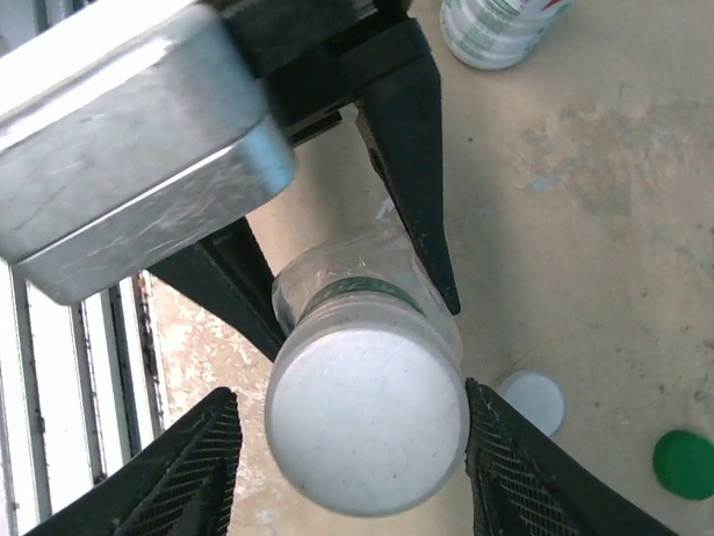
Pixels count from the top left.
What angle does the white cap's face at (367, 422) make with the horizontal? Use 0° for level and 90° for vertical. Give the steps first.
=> Normal (right, down, forward): [-0.02, 0.08, -1.00]
Up: [0.13, -0.08, -0.99]
Result: 13°.
